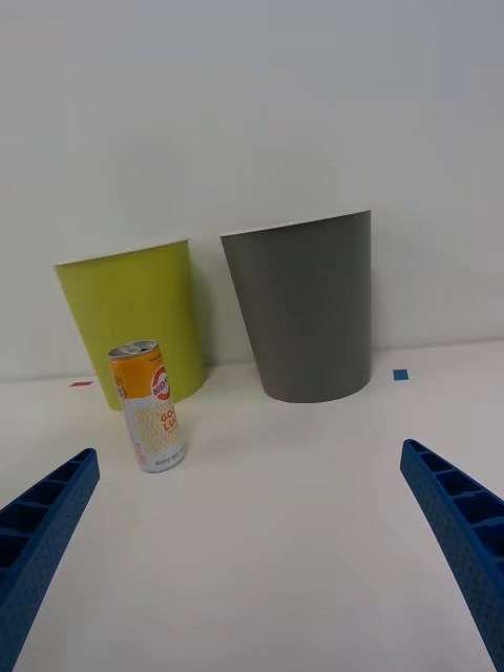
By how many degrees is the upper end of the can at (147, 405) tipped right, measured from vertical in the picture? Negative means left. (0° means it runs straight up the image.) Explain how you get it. Ends: upper (131, 342); lower (163, 470)
Result: -14
